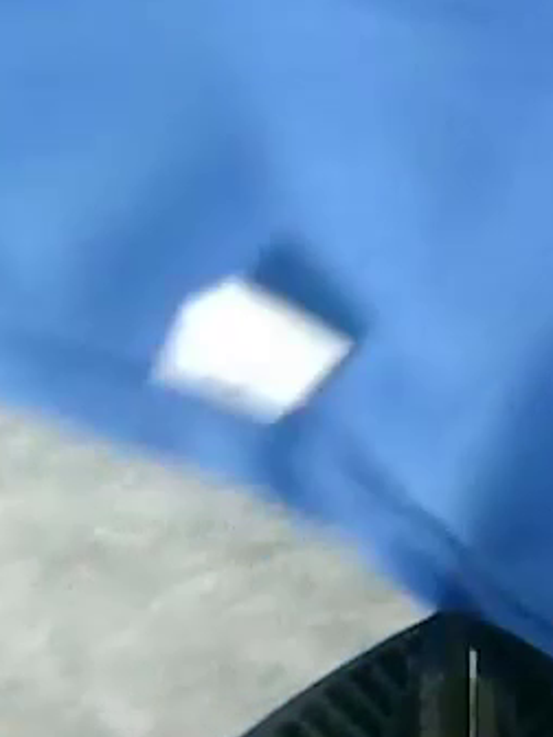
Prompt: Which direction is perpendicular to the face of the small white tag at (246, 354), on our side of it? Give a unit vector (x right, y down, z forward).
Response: (-0.35, 0.48, -0.81)

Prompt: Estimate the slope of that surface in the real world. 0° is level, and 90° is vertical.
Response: 1 degree

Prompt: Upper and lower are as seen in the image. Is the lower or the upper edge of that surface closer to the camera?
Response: the upper edge

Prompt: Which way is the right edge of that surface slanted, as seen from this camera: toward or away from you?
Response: toward me

